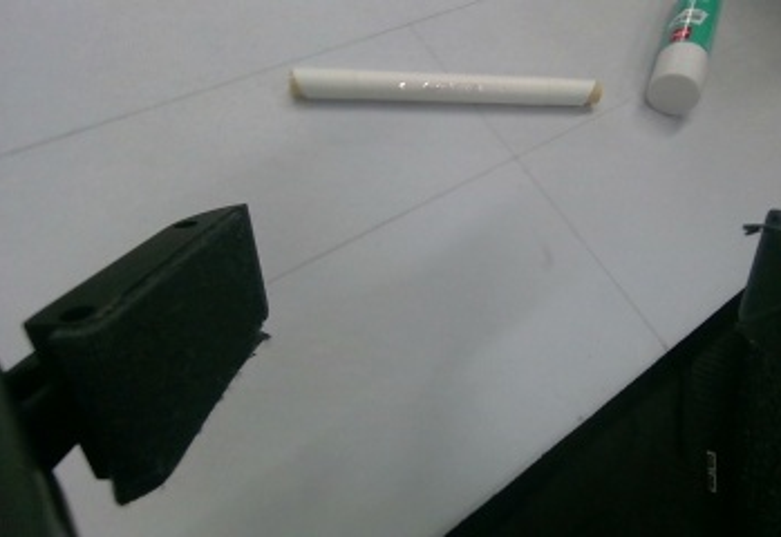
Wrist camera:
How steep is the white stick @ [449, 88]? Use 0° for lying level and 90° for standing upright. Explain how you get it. Ends: right [600, 93]; left [292, 83]
Axis, left to right (right, down, forward): x=1.00, y=-0.05, z=0.07
Up: x=0.05, y=-0.40, z=-0.92
Result: 0°.
